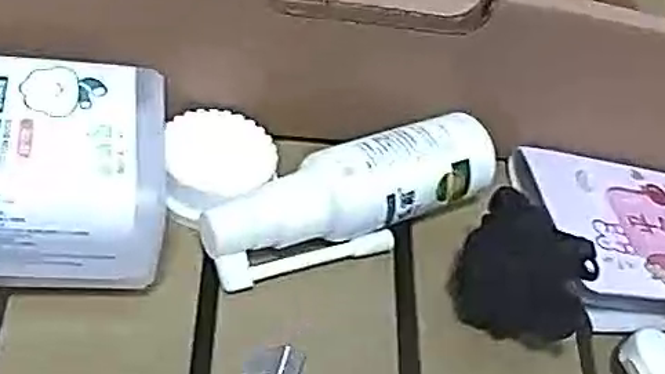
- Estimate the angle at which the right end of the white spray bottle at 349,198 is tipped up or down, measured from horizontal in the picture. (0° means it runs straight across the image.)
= 24° up
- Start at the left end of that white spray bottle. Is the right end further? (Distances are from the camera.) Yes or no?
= Yes
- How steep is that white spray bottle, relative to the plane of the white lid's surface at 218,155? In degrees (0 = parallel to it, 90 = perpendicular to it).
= 11°
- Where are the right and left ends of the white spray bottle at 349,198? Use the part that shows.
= 491,136 and 208,263
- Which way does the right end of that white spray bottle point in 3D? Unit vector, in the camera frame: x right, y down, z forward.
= x=0.86, y=-0.38, z=0.34
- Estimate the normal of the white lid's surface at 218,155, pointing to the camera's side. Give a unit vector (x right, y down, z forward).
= x=0.22, y=-0.67, z=-0.71
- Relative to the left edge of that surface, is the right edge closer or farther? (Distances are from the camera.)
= Farther
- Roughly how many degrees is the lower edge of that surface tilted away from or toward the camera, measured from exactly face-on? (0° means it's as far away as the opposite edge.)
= 45° toward
